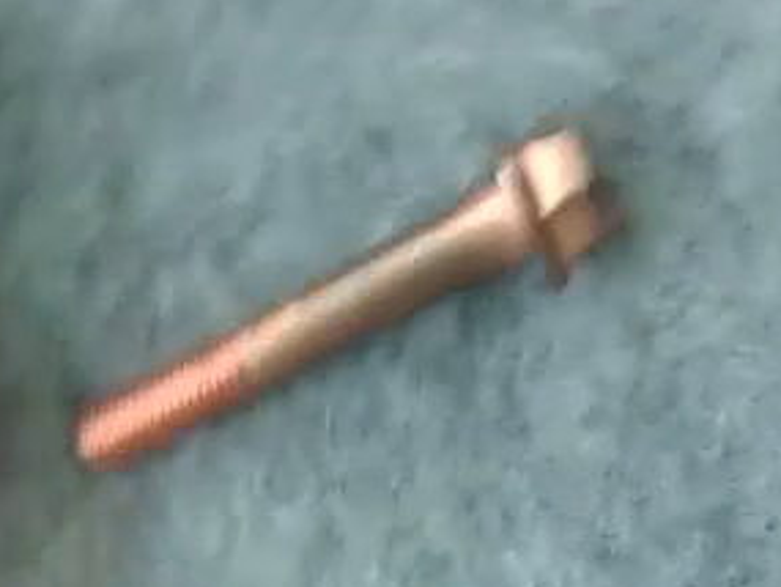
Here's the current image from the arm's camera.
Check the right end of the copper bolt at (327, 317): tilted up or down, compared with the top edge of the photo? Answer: Up.
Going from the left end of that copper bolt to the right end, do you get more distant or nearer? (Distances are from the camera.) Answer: Nearer.
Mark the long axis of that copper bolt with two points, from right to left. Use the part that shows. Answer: (601, 174) and (76, 447)
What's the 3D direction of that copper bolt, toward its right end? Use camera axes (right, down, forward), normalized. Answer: x=0.88, y=-0.44, z=-0.16
